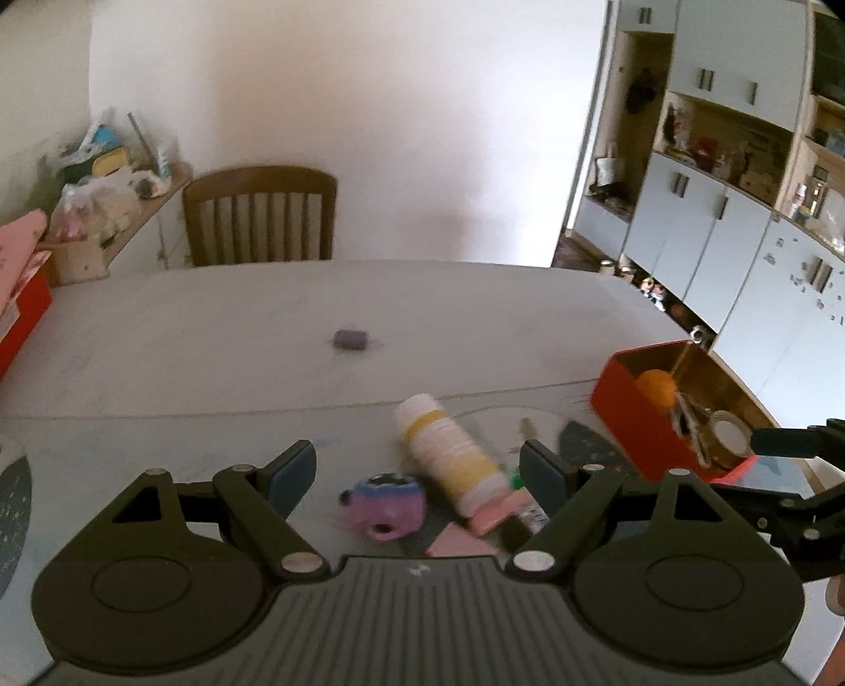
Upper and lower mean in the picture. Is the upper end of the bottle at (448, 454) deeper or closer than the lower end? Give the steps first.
Ends: upper (403, 401); lower (494, 505)
Axis, lower to upper (right, down, forward): [-0.57, -0.56, 0.60]
Result: deeper
